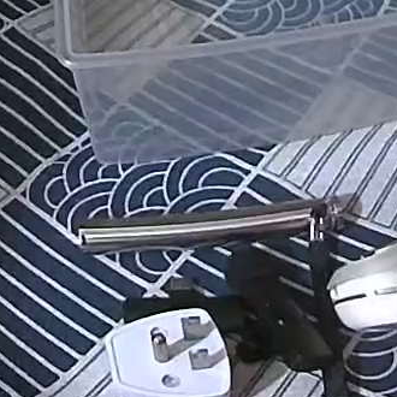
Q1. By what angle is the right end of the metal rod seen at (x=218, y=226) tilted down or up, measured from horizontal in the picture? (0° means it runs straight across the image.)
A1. up by 6 degrees

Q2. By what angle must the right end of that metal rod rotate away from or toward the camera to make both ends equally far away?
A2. turn it toward the camera by 4 degrees

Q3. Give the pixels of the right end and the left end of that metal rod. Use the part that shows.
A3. (x=359, y=204) and (x=75, y=235)

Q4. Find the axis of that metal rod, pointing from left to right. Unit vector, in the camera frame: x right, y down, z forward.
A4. (0.99, -0.13, 0.05)

